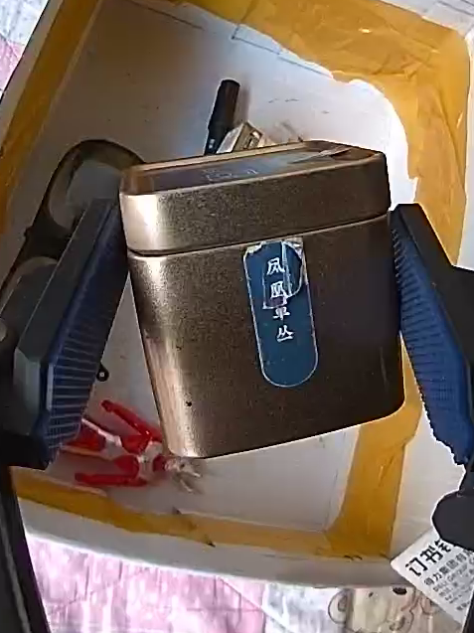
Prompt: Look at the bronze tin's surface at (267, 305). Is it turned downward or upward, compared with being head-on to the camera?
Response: Downward

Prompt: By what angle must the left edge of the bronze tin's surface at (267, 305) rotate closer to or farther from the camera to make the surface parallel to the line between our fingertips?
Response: Turn it farther from the camera by 7 degrees

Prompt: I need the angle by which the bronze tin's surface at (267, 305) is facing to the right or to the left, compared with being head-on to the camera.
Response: To the right by 10 degrees

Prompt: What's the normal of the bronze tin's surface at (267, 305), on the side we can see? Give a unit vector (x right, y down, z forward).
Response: x=0.11, y=0.31, z=-0.94

